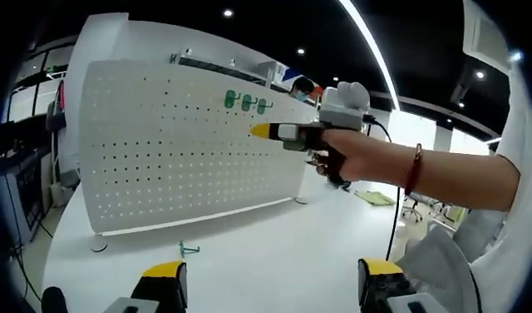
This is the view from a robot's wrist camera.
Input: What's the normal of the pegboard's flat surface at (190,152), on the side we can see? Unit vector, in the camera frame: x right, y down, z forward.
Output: [0.66, 0.24, -0.71]
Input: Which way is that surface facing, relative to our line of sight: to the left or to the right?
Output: right
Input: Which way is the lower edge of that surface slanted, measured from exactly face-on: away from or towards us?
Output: away
